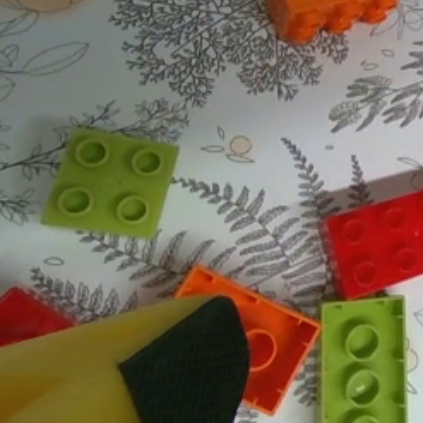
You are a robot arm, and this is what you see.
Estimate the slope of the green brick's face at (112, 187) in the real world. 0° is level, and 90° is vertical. 2°.
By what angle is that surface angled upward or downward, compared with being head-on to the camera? Upward by 5°.
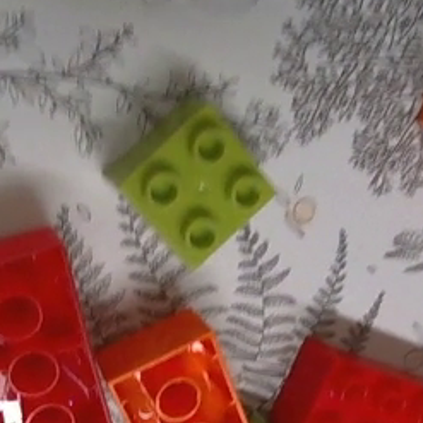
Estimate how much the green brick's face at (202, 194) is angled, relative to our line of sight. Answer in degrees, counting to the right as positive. 20
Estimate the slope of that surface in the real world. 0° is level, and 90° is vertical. 0°.
